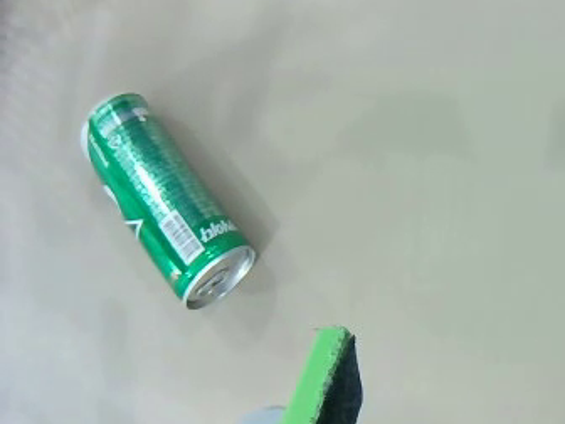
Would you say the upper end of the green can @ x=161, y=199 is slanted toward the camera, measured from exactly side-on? nope
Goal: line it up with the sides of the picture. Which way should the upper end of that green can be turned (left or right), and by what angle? turn it 34° right
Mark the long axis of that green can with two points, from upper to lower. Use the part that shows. x=101, y=102 and x=227, y=293
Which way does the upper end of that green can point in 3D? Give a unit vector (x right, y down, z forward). (-0.60, -0.72, 0.34)
